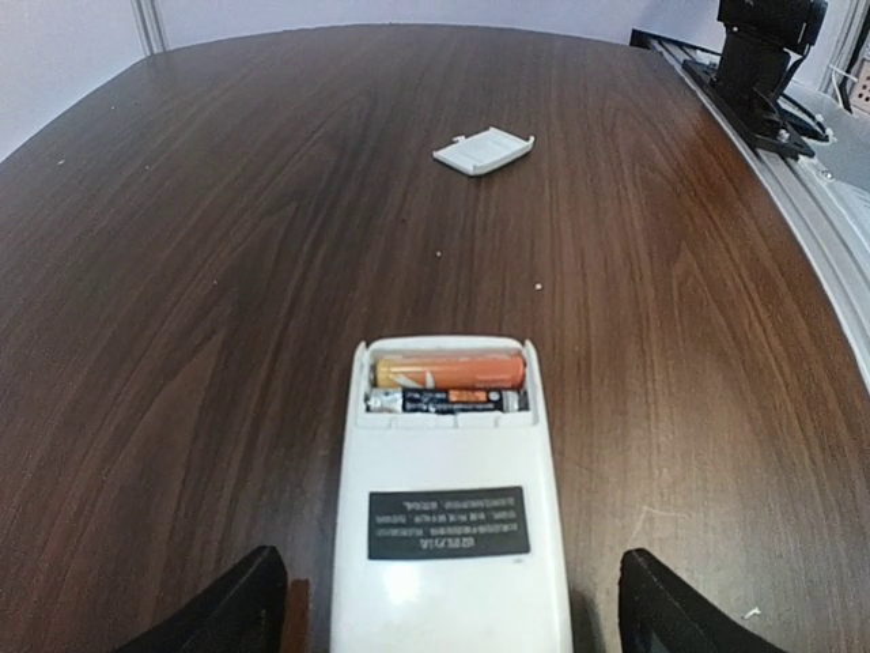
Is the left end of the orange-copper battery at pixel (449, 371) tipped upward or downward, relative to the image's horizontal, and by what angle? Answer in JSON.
{"direction": "down", "degrees": 1}
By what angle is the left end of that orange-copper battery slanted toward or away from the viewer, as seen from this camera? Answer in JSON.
{"direction": "toward", "degrees": 3}
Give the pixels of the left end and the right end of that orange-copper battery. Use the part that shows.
(375, 372) and (524, 369)
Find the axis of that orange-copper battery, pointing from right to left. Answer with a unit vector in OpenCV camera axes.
(-1.00, 0.02, -0.01)
